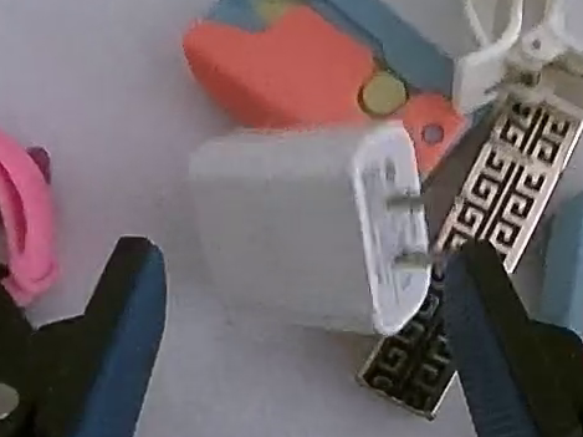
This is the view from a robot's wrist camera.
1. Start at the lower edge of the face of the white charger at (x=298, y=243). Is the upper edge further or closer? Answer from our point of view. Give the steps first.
Normal (right, down, forward): (-0.48, 0.32, -0.82)
Result: closer
